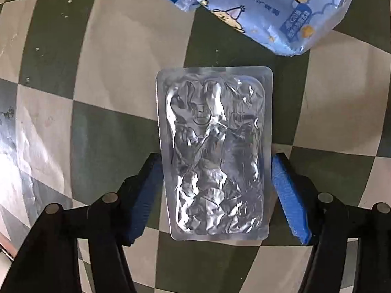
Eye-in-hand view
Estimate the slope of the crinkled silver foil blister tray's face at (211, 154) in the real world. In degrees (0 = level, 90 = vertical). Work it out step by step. Normal (right, down, forward): (-0.08, 0.23, -0.97)
Up: (-0.10, 0.25, -0.96)
Result: 1°.
